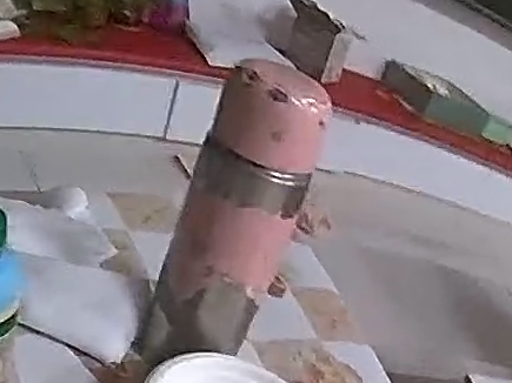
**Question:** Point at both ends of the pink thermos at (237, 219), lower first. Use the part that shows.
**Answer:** (173, 377) and (293, 62)

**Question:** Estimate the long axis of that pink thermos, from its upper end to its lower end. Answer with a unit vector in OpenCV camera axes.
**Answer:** (-0.35, 0.84, 0.42)

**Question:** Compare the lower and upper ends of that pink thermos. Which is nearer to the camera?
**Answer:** upper

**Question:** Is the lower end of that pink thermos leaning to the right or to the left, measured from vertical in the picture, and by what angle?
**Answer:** 21° left

